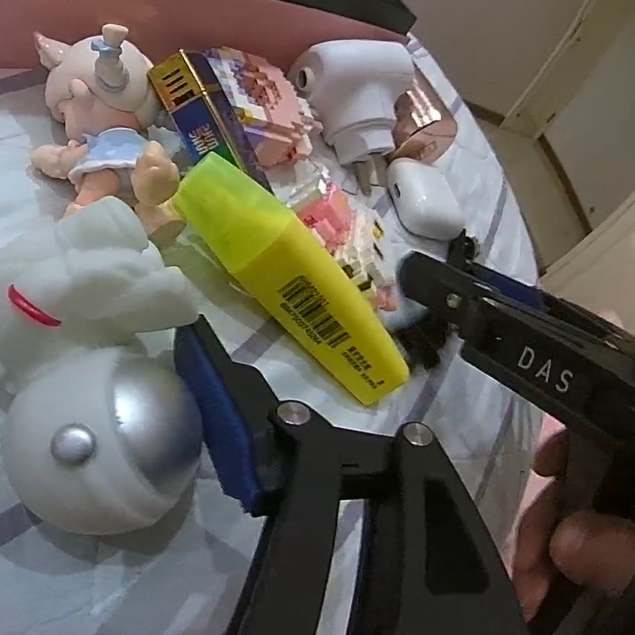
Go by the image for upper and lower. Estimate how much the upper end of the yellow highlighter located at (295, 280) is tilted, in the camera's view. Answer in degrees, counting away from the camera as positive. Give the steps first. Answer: Ends: upper (189, 171); lower (392, 394)
Axis, lower to upper (right, down, forward): x=-0.60, y=-0.63, z=-0.49
Result: -27
